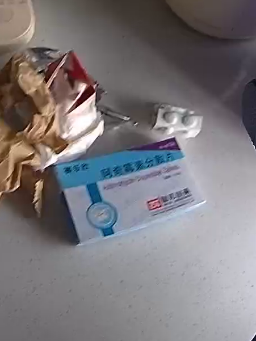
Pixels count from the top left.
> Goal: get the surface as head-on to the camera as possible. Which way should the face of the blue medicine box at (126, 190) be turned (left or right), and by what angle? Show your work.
Normal (right, down, forward): (0.25, -0.32, -0.91)
Result: turn it left by 15°
